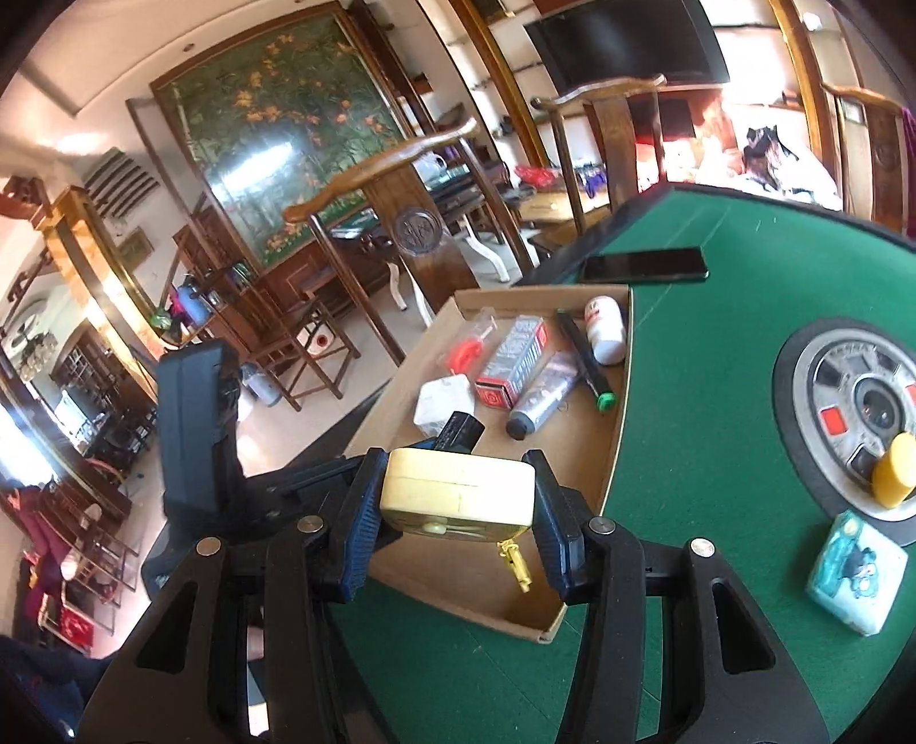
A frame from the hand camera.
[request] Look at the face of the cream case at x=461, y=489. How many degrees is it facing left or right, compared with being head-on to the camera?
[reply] 3 deg right.
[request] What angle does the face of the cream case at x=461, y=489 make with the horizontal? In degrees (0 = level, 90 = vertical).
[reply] 31 deg.
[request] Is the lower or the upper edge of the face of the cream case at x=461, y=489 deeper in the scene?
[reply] The upper edge.
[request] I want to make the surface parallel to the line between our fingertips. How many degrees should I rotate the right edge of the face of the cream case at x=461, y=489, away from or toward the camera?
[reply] Turn it 2 deg toward the camera.
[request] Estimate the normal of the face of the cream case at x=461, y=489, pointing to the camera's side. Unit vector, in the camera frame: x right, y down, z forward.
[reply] x=0.05, y=-0.51, z=-0.86
